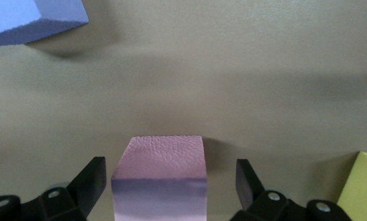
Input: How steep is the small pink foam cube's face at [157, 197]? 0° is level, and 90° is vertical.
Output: 3 deg
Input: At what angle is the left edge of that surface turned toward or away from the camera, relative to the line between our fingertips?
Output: away from the camera by 1 deg
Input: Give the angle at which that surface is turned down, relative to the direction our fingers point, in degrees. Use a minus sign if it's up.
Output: 6
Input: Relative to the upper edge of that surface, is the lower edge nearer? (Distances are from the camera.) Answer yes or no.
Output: no
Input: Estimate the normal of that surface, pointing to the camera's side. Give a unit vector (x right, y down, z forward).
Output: x=-0.03, y=0.29, z=-0.96
